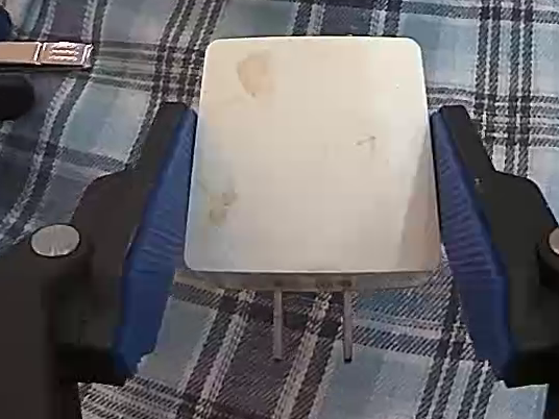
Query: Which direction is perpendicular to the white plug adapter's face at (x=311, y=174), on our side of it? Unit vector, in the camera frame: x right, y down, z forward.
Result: (-0.07, -0.23, -0.97)
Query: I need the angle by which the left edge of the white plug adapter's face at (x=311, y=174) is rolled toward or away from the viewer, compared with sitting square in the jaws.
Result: 2 deg away from the viewer
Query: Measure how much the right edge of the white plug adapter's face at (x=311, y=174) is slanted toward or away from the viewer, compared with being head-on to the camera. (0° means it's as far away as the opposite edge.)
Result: 2 deg toward the viewer
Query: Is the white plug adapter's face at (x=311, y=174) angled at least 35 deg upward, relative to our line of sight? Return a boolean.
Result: False
